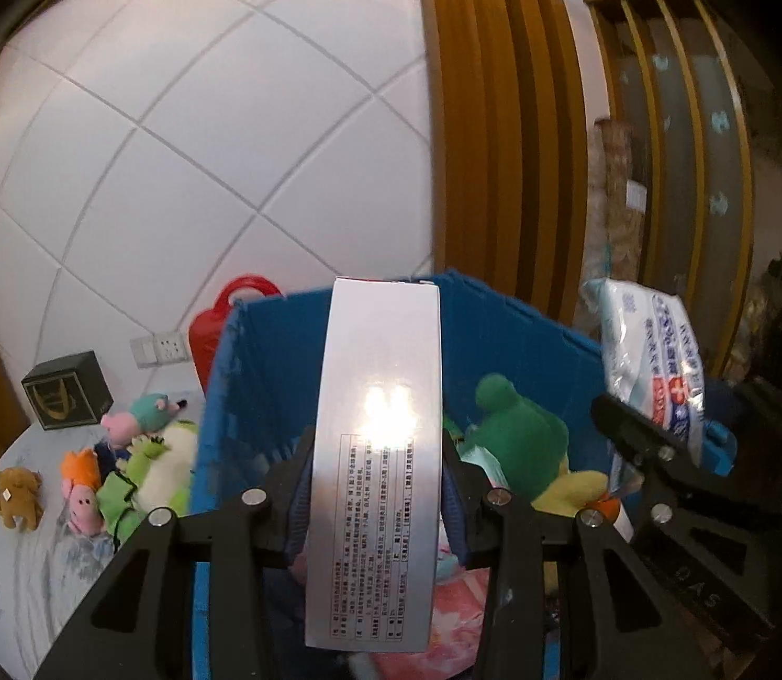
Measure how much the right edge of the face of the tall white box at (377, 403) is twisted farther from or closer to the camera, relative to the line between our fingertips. 1° closer to the camera
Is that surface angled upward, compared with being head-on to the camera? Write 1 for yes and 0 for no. 1
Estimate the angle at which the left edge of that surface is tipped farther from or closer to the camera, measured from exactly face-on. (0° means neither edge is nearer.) 1° closer to the camera
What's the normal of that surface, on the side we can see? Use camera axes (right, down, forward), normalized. (0.06, -0.37, -0.93)
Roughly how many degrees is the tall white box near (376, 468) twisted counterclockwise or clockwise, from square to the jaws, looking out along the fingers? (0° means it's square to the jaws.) 5° clockwise
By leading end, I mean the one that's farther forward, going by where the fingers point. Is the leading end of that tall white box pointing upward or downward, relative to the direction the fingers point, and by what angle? 54° upward
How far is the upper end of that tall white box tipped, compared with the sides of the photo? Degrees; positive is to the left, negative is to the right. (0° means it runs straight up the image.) -4
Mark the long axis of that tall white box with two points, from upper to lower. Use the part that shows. (389, 279) and (361, 652)
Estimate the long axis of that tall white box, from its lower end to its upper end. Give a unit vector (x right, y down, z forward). (0.05, -0.91, 0.40)
